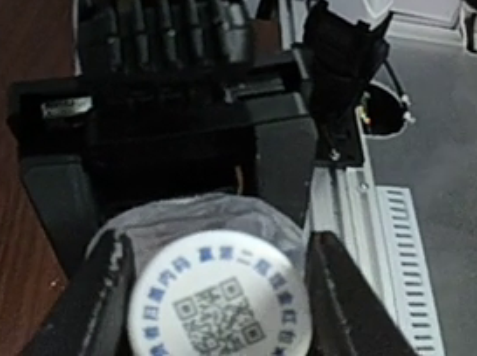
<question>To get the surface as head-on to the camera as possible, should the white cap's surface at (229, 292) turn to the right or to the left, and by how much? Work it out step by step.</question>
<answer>Normal (right, down, forward): [0.12, -0.08, -0.99]
Result: Turn it 6° left.</answer>
